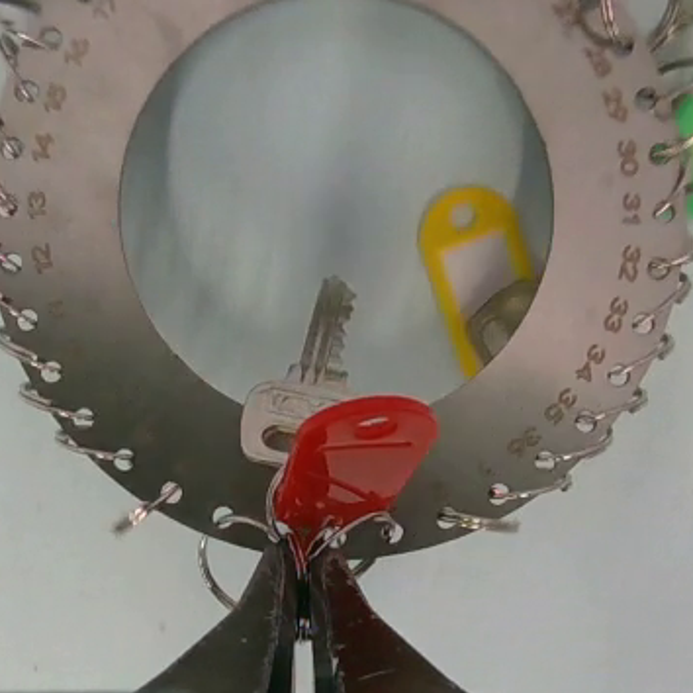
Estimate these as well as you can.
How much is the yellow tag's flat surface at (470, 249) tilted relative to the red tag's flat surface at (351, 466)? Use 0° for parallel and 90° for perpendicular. 34 degrees
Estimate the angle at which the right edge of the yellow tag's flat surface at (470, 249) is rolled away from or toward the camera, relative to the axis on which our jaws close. toward the camera by 7 degrees
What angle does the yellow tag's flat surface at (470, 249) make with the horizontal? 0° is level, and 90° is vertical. 7 degrees
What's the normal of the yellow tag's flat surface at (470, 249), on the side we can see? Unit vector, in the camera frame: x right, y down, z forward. x=-0.08, y=0.06, z=-0.99
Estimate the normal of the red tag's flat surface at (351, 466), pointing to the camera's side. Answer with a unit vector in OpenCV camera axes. x=0.09, y=0.58, z=-0.81
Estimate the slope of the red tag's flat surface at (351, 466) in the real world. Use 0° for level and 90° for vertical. 27 degrees
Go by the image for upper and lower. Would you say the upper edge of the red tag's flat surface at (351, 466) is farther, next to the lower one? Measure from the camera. no
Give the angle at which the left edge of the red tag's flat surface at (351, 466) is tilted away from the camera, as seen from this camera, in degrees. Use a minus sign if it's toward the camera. -8
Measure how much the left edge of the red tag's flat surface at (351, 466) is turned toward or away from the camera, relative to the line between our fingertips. toward the camera by 4 degrees
